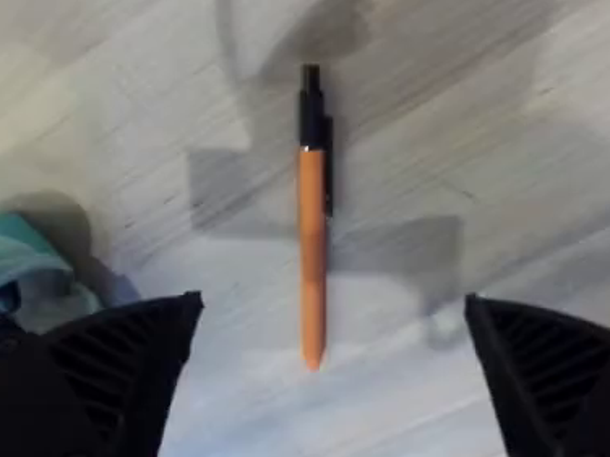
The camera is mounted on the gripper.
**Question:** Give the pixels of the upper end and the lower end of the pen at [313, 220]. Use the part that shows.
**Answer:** [314, 65] and [313, 370]

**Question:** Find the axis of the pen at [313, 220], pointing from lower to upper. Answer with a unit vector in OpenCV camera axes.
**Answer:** x=0.00, y=-0.91, z=-0.41

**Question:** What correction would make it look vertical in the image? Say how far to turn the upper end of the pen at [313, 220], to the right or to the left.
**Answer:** 0°.

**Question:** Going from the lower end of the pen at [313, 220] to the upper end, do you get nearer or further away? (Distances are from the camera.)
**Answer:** Nearer.

